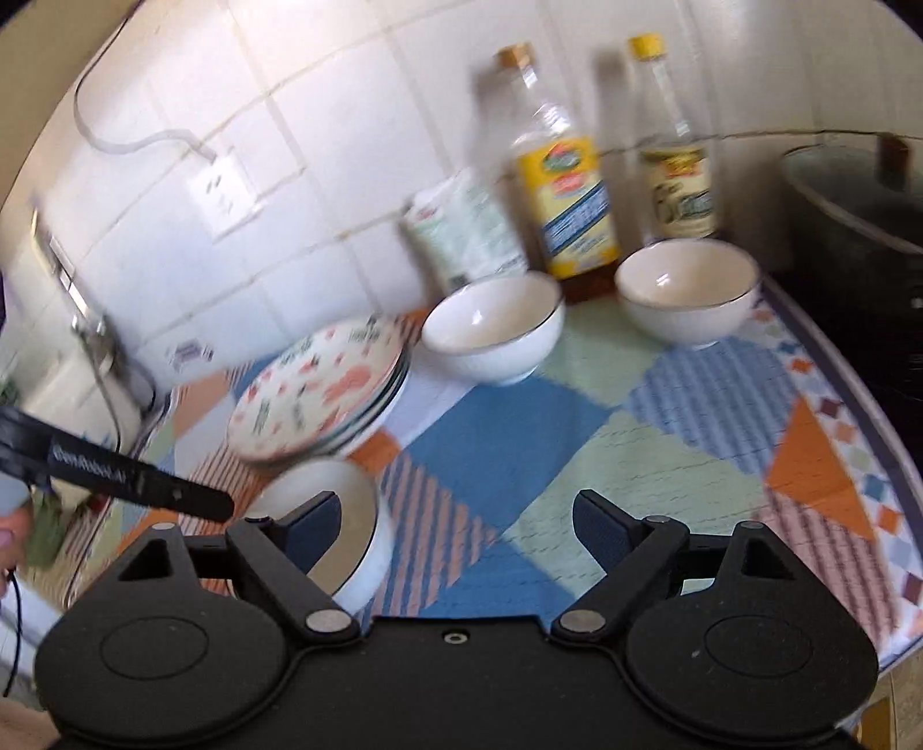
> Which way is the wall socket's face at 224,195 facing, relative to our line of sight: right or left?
Left
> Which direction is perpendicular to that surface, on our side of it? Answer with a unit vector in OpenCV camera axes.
x=-0.08, y=0.62, z=-0.78
